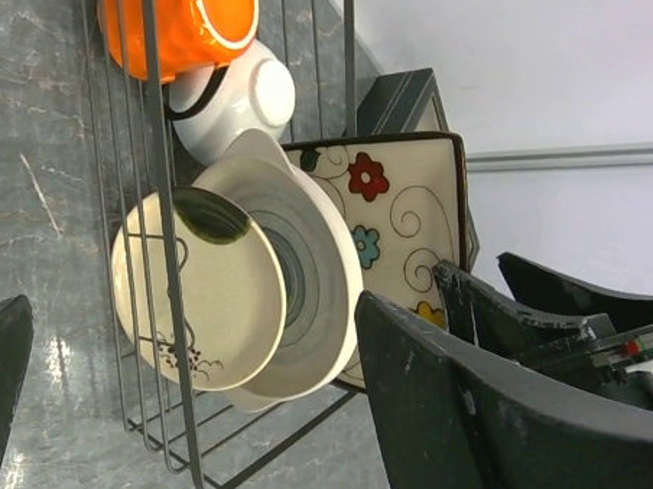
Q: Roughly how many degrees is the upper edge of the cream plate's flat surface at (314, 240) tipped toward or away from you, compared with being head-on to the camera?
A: 12 degrees toward
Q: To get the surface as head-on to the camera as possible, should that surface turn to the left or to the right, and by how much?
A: turn it 37 degrees right
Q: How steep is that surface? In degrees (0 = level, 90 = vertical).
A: 84 degrees
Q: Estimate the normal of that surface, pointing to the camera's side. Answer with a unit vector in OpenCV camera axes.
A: (-0.58, 0.17, -0.80)
